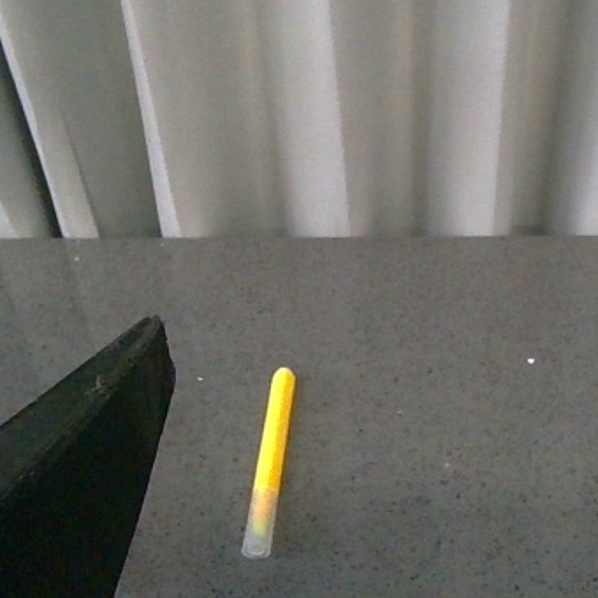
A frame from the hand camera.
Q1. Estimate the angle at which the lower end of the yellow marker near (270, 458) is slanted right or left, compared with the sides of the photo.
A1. 9° left

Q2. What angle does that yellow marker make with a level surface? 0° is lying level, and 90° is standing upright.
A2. 5°

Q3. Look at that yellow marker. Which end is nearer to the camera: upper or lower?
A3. the lower end

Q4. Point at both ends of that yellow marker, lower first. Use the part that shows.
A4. (254, 557) and (285, 368)

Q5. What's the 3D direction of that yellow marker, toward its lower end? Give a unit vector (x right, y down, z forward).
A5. [-0.10, 0.67, -0.74]

